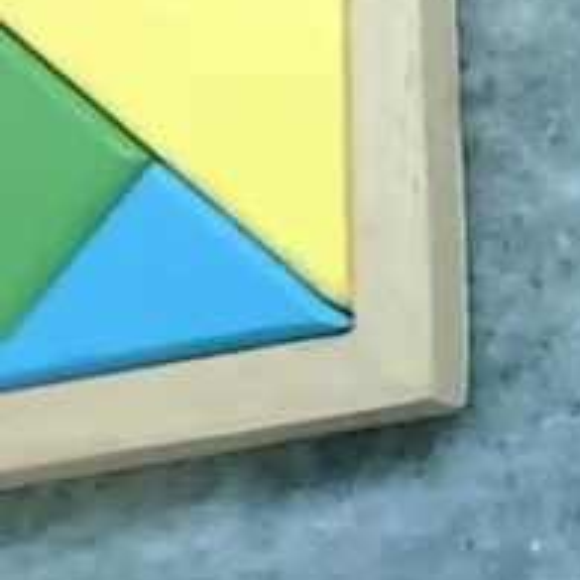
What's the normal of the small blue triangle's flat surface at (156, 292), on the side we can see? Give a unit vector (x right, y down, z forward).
(-0.57, -0.19, -0.80)
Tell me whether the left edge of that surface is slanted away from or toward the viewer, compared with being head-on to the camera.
Away from the viewer
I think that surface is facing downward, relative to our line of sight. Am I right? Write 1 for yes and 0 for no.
0
